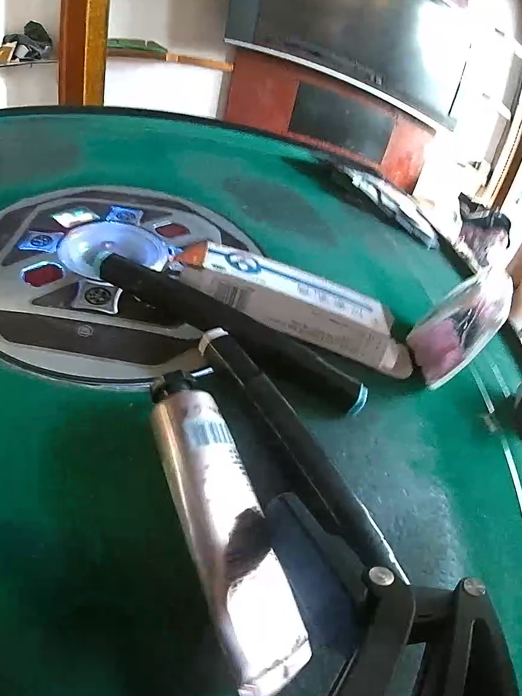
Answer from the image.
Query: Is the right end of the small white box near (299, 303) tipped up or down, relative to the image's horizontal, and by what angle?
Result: 24° down
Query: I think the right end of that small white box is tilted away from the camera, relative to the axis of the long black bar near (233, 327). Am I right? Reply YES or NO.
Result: YES
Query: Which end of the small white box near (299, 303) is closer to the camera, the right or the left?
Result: left
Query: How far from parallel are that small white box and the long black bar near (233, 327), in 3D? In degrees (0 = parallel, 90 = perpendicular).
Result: 16°
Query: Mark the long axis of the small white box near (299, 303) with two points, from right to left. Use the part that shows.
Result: (416, 361) and (176, 256)
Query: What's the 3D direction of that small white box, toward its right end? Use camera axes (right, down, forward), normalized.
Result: x=0.91, y=0.35, z=0.21
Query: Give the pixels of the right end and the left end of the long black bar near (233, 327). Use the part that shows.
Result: (363, 404) and (96, 260)
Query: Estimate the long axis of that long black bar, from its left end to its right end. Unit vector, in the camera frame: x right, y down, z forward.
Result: x=0.88, y=0.48, z=-0.04
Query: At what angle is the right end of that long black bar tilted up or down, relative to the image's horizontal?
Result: 28° down
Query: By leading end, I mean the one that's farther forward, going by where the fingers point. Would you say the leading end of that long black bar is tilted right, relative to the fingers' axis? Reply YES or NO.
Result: NO
